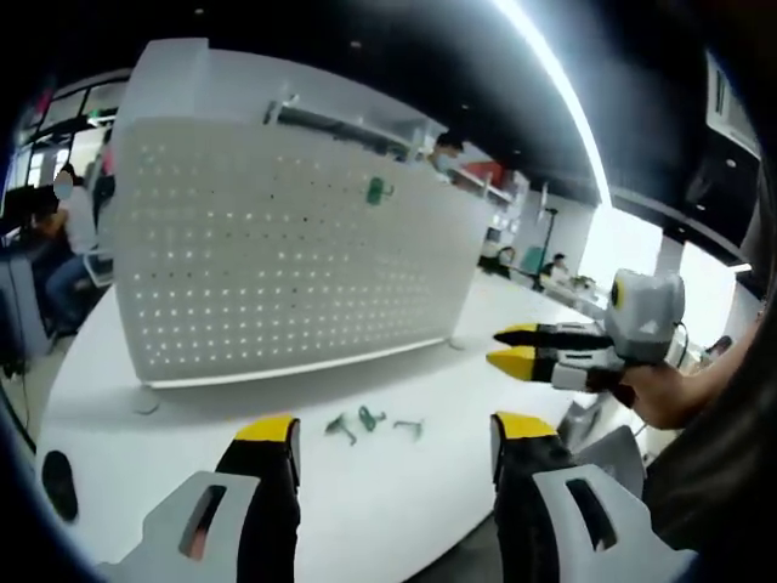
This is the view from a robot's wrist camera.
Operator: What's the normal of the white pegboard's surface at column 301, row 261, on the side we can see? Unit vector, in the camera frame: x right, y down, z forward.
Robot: x=0.60, y=0.38, z=-0.71
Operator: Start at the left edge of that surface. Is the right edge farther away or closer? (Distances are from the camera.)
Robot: Farther away.
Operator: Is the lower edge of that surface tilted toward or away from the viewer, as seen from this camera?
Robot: Away.
